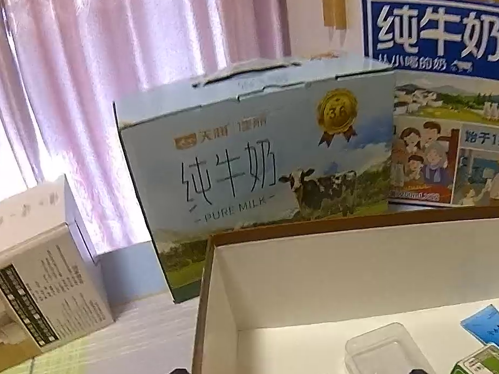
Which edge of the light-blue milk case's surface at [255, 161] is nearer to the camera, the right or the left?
The left edge
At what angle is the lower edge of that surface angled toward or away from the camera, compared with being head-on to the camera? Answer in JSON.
{"direction": "away", "degrees": 22}
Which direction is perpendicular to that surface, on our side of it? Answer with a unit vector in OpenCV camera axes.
(0.35, 0.40, -0.85)
